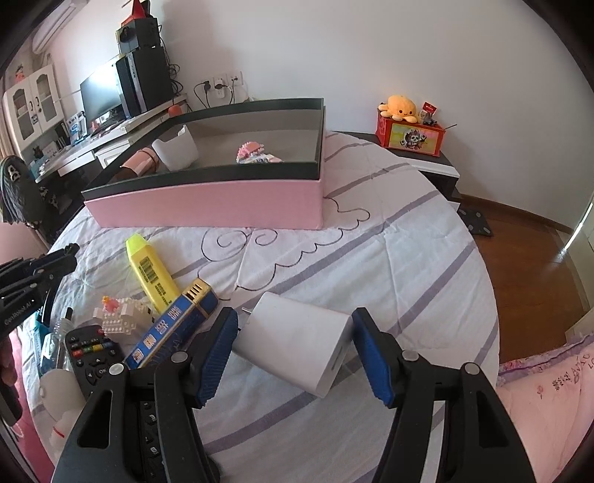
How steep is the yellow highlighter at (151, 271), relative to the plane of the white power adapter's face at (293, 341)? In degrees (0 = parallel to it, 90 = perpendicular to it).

15°

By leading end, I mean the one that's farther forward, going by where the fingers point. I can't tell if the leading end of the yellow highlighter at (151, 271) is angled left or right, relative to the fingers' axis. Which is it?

left

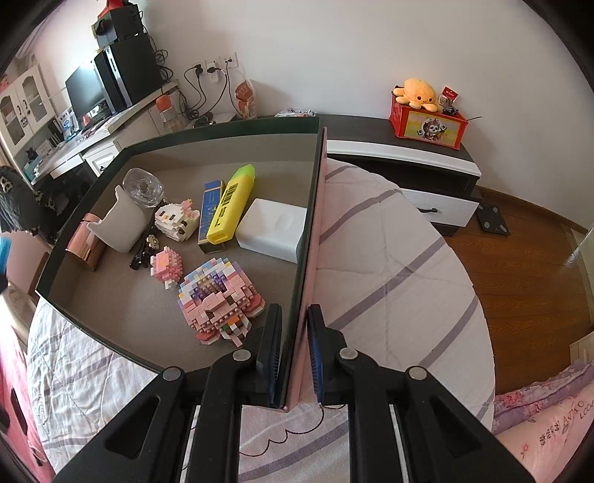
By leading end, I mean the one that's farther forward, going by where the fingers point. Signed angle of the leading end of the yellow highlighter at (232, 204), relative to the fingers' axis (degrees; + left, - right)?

-6

